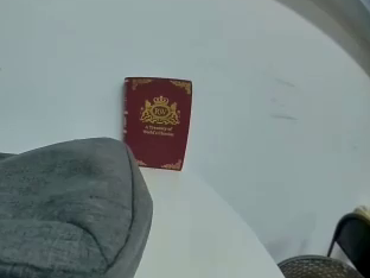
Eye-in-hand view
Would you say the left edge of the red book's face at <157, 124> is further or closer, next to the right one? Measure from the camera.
Closer.
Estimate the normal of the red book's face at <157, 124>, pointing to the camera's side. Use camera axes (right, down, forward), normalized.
(0.27, 0.17, -0.95)
